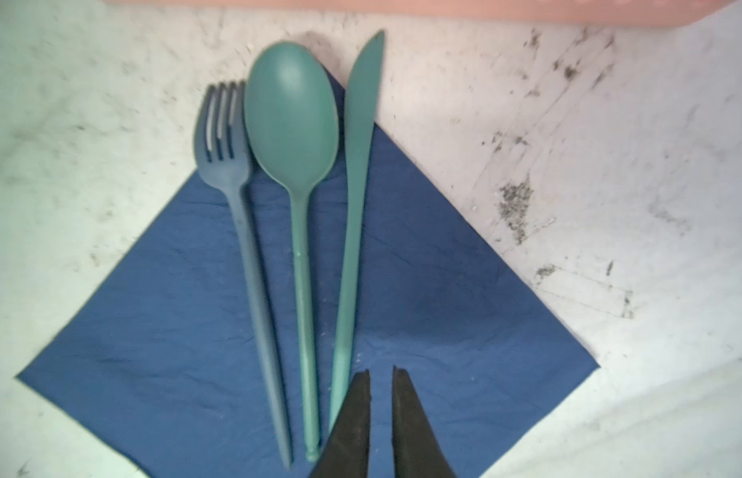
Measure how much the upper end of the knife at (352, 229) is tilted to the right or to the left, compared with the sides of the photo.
to the right by 4 degrees
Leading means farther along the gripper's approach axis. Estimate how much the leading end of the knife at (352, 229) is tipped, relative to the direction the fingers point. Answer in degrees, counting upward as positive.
68
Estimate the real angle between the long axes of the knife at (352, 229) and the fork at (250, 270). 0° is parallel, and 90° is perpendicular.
14 degrees
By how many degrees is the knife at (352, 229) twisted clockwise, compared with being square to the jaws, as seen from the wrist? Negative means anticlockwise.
5
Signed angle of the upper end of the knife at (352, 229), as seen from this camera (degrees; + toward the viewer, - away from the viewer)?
6
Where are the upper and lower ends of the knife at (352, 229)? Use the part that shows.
(367, 28) and (338, 431)
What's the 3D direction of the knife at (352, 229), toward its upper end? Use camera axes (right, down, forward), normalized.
x=0.08, y=-0.99, z=-0.10
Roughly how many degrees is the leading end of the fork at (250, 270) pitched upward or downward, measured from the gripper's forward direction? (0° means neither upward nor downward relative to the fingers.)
upward by 72 degrees
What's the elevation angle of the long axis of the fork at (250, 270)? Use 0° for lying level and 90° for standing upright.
5 degrees
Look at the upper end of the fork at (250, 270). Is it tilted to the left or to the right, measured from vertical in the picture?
to the left
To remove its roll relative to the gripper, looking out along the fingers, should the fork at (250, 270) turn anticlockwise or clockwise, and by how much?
turn it clockwise by 8 degrees
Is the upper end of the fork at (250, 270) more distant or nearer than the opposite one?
nearer
